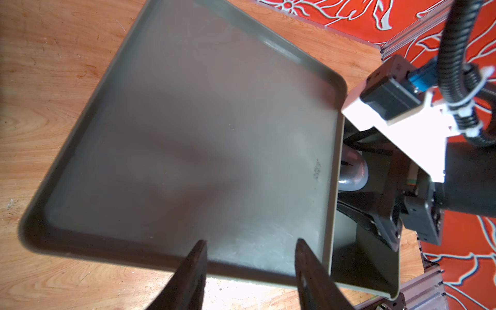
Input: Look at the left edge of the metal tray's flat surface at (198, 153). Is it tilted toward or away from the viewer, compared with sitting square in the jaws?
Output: toward
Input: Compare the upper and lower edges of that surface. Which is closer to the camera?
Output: lower
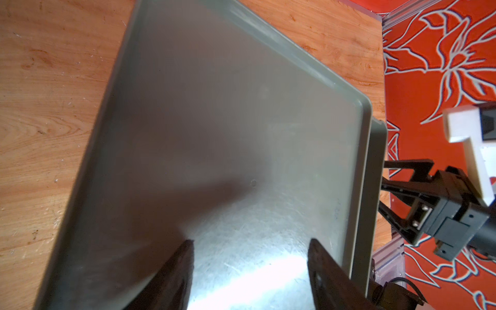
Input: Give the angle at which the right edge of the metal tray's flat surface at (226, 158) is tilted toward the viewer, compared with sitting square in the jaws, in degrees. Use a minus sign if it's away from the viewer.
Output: -26
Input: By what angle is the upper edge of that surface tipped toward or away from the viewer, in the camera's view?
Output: toward by 2 degrees
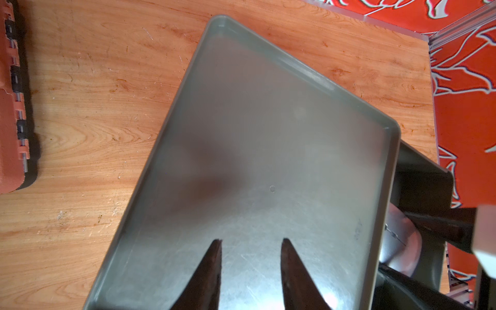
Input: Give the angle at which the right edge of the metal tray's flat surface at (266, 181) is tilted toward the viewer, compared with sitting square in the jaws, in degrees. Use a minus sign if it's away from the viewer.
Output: -17
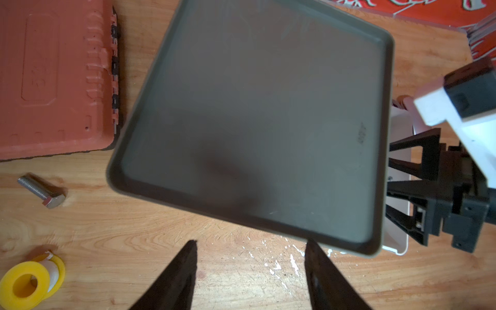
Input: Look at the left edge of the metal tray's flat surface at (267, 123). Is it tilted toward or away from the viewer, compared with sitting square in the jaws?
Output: toward
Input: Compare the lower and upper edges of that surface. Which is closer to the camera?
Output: lower
